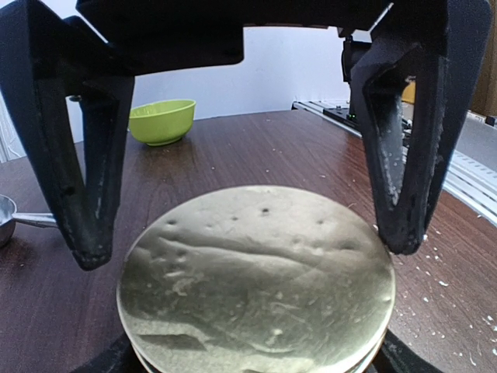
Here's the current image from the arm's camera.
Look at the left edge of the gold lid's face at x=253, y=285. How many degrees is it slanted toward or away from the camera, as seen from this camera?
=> Away from the camera by 4°.
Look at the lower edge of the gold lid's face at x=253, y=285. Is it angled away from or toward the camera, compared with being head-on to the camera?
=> Toward the camera.
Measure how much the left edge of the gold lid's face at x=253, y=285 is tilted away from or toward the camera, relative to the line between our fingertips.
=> Away from the camera by 3°.
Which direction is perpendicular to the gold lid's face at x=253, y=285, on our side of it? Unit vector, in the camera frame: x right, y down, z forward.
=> x=-0.07, y=-0.83, z=-0.55
